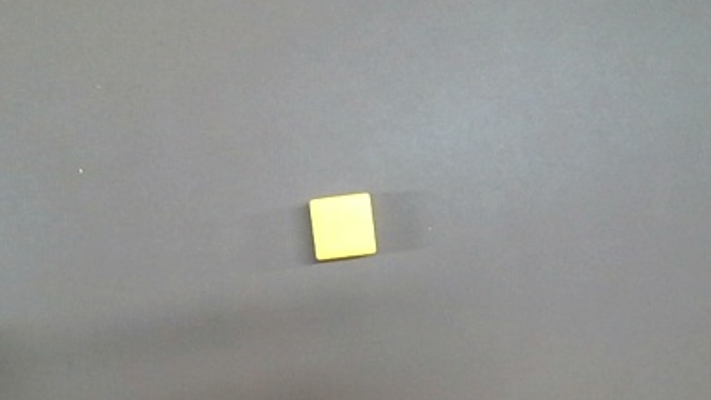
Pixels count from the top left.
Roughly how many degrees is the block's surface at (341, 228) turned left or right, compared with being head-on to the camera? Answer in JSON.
{"direction": "left", "degrees": 2}
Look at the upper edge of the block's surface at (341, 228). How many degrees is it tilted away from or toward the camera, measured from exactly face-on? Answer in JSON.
{"direction": "away", "degrees": 3}
